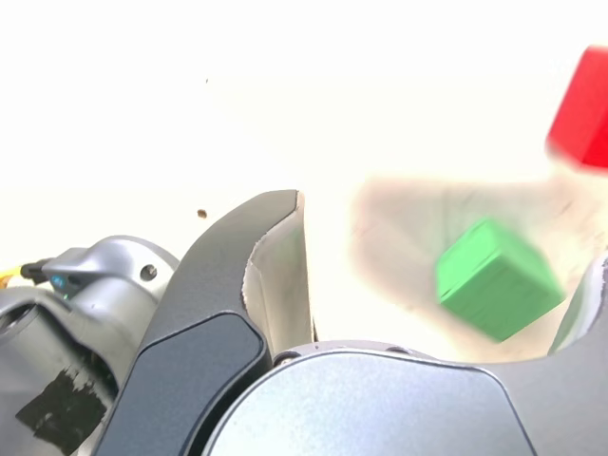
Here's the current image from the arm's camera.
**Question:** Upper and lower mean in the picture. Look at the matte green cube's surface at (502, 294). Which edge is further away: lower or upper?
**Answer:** The lower edge.

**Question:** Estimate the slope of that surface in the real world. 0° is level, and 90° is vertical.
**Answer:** 2°.

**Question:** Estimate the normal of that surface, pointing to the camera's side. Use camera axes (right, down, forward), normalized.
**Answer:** [-0.25, 0.45, -0.86]

